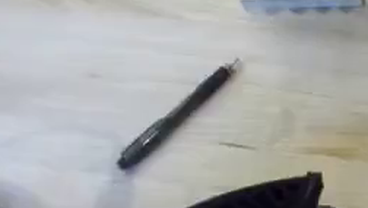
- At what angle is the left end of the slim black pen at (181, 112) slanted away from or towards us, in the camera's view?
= Towards by 6°
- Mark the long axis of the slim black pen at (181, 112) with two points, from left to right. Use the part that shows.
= (119, 167) and (238, 60)
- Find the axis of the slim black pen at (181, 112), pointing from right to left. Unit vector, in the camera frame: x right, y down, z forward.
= (-0.71, 0.70, -0.11)
